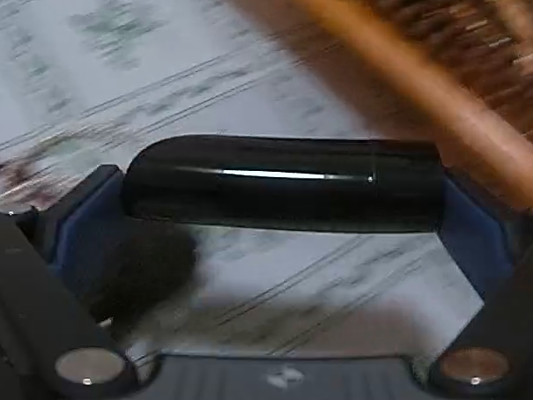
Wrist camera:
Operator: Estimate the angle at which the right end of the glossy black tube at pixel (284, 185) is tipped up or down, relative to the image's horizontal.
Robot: 2° down.
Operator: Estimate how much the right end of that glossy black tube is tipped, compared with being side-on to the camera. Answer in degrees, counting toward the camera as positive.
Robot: 4
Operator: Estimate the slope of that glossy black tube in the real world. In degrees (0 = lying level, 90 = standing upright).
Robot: 7°.
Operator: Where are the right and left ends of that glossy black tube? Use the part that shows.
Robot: (447, 188) and (122, 175)
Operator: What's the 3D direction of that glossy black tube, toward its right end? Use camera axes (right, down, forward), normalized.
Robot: (1.00, 0.05, -0.08)
